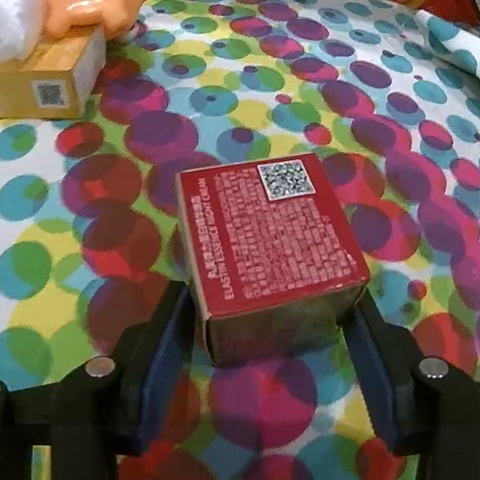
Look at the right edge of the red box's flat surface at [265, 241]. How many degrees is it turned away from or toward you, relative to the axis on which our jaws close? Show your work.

Normal (right, down, forward): [-0.01, -0.51, -0.86]
Line between the fingertips: [1.00, 0.01, -0.06]
Result: 2 deg away

